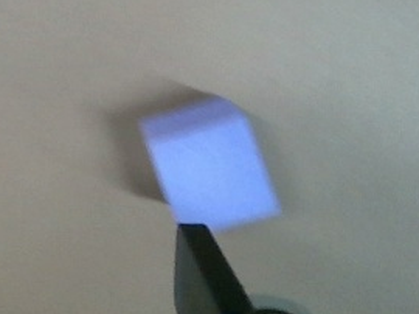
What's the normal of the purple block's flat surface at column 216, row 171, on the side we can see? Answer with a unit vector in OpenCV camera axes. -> [0.17, 0.25, -0.95]
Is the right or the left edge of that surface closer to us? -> left
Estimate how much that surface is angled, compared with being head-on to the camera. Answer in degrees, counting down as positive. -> 16
